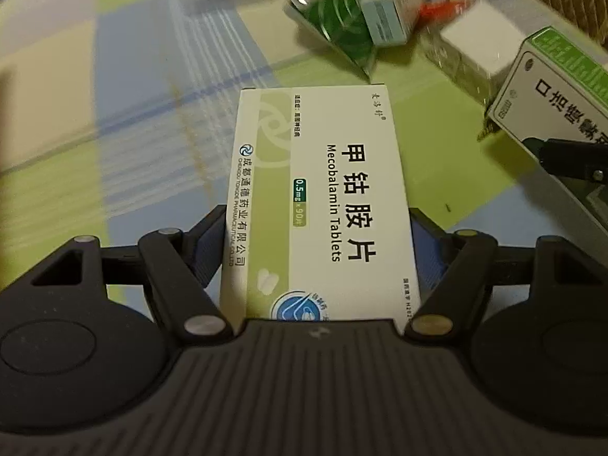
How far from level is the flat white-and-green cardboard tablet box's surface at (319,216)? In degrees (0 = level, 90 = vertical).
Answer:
2 degrees
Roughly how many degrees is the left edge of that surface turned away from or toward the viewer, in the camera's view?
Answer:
0 degrees
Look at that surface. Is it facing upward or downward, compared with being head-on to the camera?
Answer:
upward
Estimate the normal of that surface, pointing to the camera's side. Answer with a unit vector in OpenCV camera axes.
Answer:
[-0.04, -0.38, -0.93]
